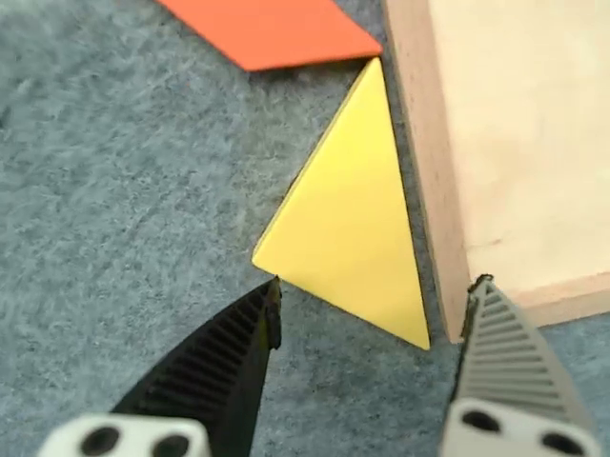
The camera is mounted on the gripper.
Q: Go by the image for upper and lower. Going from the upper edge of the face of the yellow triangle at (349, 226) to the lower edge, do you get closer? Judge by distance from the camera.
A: nope
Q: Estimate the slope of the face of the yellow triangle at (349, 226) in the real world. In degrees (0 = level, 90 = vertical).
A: 3°
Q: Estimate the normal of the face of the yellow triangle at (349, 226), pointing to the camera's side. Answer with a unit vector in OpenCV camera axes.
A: [0.03, 0.43, -0.90]
